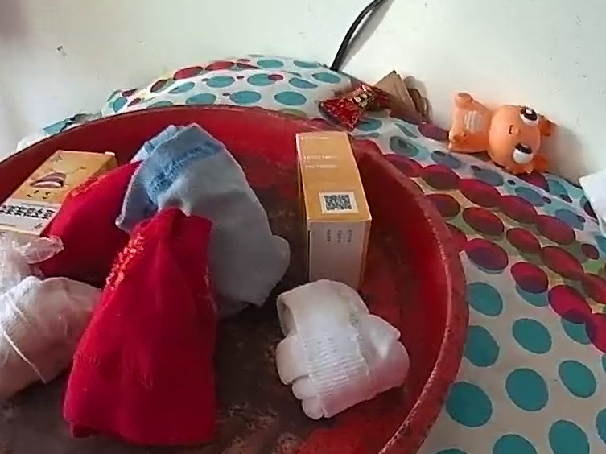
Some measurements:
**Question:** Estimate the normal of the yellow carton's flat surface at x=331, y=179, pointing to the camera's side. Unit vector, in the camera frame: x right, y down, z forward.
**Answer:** [-0.01, -0.76, -0.65]

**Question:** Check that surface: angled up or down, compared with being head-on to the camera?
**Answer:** up

